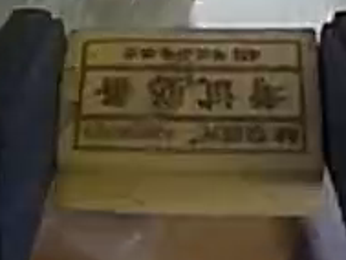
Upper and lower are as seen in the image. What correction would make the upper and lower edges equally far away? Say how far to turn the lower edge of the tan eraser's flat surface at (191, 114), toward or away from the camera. turn it 35° away from the camera
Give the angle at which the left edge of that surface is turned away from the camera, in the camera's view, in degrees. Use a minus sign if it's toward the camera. 0
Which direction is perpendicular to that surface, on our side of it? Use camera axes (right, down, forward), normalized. x=-0.01, y=-0.57, z=-0.82
